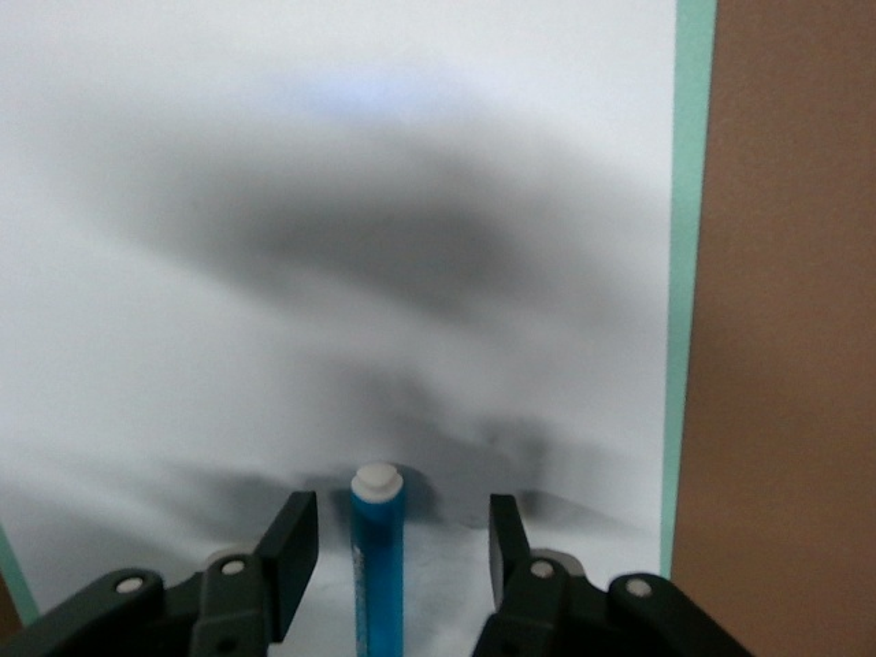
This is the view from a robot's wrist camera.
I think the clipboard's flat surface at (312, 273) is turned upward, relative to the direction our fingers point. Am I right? nope
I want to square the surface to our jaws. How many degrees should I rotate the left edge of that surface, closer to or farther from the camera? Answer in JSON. {"turn": "farther", "degrees": 1}
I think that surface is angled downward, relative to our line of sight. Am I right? yep
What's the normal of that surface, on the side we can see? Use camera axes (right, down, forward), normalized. (0.02, 0.31, -0.95)
